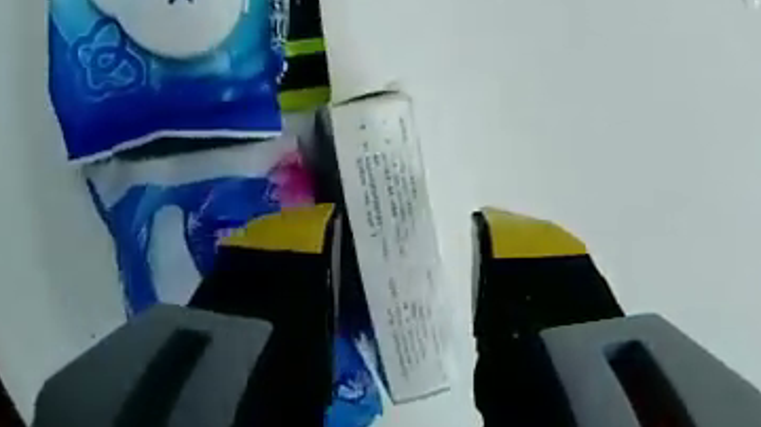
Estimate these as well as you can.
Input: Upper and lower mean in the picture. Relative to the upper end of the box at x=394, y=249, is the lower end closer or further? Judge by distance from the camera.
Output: further
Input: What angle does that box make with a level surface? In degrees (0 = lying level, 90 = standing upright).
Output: 2 deg
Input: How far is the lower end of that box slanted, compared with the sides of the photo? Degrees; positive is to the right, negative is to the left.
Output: 10
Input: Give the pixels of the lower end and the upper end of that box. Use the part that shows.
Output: x=422, y=399 and x=370, y=94
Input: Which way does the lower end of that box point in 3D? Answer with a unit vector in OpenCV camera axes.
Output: (0.15, 0.95, 0.28)
